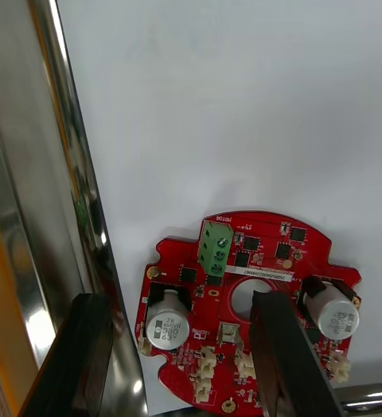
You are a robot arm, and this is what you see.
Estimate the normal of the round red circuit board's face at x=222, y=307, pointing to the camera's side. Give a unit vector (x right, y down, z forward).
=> x=0.07, y=0.26, z=-0.96
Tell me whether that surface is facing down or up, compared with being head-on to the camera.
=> Down.
